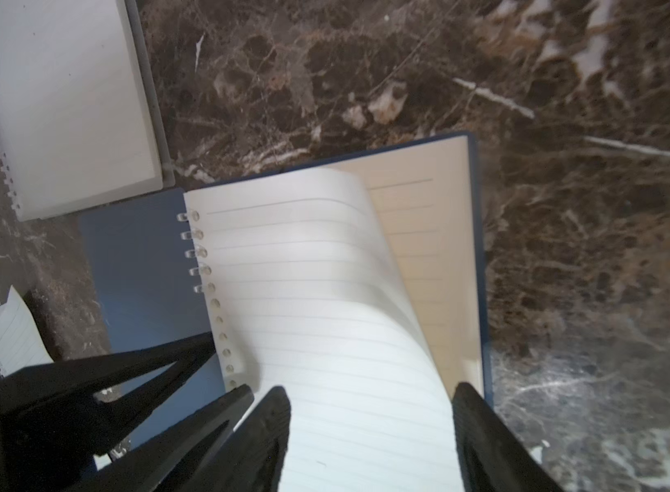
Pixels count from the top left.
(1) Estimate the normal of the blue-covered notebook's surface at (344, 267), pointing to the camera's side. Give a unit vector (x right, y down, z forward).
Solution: x=-0.46, y=0.19, z=-0.87
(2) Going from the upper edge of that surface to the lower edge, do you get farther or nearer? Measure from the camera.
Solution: Farther.
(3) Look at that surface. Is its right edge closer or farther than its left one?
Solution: Closer.
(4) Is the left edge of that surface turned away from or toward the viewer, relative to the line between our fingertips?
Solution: Away from the viewer.
